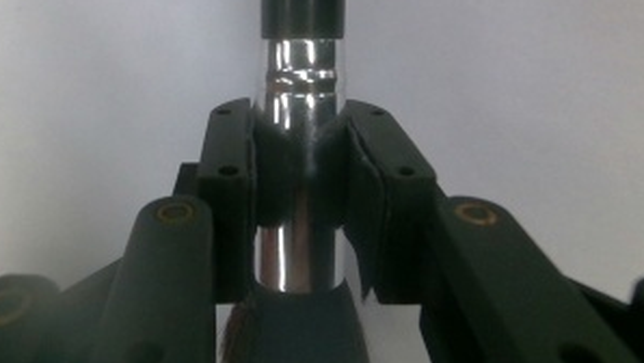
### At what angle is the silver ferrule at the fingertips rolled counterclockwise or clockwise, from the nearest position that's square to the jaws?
0 degrees

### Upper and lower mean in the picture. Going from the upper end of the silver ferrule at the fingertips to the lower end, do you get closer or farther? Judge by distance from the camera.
farther

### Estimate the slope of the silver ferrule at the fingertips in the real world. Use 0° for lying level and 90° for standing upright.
12 degrees

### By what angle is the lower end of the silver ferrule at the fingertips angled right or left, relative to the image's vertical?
left by 2 degrees

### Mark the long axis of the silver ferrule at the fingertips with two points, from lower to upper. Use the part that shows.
<297, 292> and <306, 39>

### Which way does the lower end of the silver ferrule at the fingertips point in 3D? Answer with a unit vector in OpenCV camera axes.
(-0.05, 0.94, 0.32)

